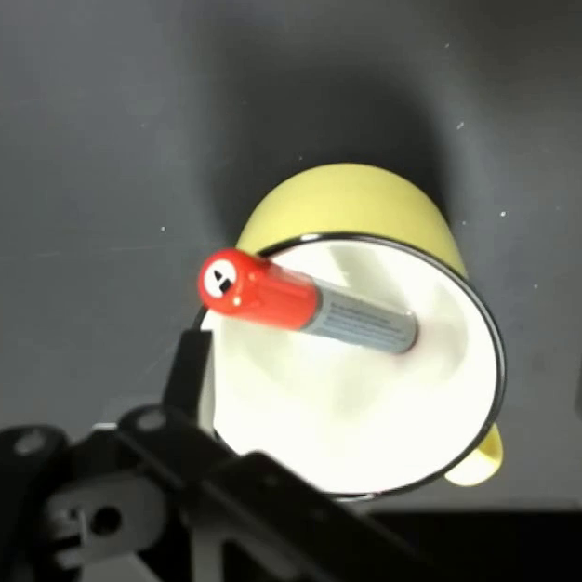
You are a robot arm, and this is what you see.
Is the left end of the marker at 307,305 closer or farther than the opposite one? closer
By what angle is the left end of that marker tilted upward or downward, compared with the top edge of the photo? up by 17 degrees
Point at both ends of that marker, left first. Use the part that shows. 200,272 and 416,338
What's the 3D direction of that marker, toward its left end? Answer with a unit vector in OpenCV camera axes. [-0.53, -0.17, -0.83]
